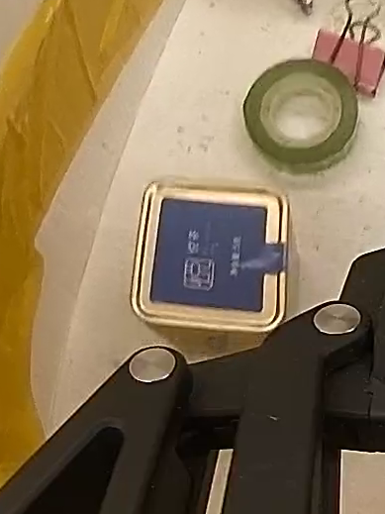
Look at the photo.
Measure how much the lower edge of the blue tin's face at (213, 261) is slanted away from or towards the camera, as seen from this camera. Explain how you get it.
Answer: Normal (right, down, forward): (-0.19, -0.30, -0.94)
Result: Towards the camera by 17 degrees.
